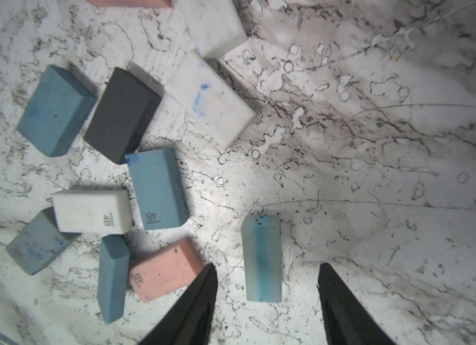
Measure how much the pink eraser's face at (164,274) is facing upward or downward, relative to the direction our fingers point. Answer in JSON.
{"direction": "up", "degrees": 16}

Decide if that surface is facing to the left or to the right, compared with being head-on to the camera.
Left.

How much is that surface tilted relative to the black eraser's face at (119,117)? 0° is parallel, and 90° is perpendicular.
1 degree.

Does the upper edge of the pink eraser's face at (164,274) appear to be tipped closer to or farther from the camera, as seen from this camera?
Closer.

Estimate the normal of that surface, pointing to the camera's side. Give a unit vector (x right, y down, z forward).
[-0.24, 0.21, -0.95]

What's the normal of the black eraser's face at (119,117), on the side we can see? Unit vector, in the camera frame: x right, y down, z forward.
[-0.22, 0.22, -0.95]

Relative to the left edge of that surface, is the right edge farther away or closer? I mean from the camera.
Closer.

